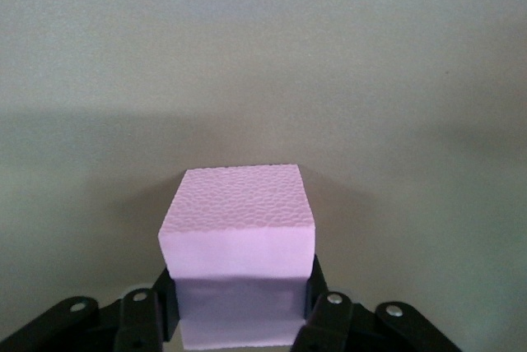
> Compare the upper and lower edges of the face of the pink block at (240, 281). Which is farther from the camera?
Lower
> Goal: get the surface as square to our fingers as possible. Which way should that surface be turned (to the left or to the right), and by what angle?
Turn it 2 degrees left
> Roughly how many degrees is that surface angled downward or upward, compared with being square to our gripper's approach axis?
16 degrees down
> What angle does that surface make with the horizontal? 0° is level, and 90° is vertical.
2 degrees
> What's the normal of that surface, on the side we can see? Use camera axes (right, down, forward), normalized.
[0.03, 0.41, -0.91]
